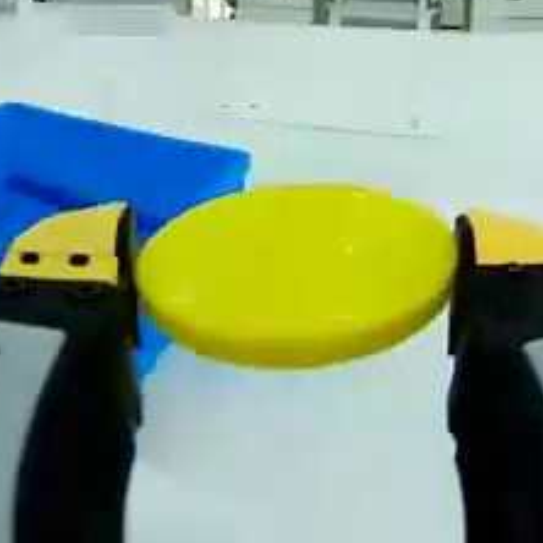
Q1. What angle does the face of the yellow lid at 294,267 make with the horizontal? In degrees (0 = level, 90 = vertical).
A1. 3°.

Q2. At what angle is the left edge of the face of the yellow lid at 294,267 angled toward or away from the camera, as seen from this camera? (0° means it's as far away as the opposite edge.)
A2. Away by 1°.

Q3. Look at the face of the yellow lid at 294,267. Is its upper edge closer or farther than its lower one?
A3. Farther.

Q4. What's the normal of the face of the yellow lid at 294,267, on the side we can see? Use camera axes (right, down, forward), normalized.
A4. (-0.03, -0.76, -0.65)

